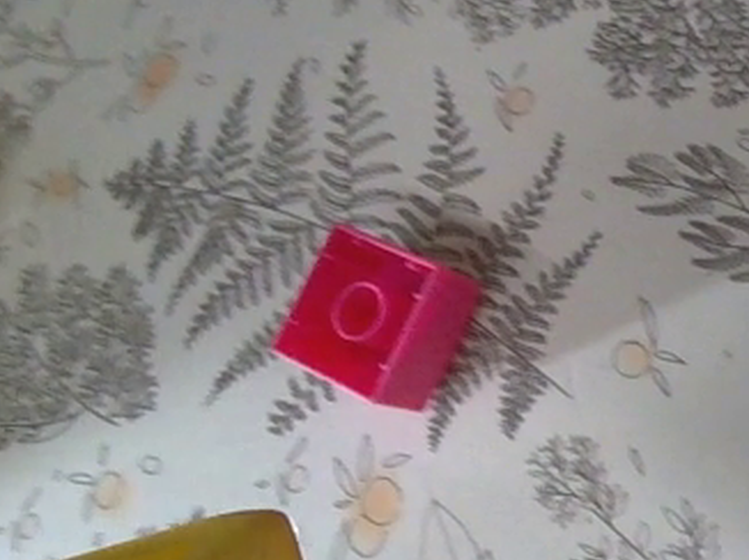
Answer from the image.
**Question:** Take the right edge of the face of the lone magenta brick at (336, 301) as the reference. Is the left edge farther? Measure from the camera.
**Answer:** yep

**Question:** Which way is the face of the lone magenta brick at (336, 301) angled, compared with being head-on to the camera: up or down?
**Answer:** up

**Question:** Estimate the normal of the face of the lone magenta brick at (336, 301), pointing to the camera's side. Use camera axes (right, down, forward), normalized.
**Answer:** (-0.48, -0.26, -0.84)

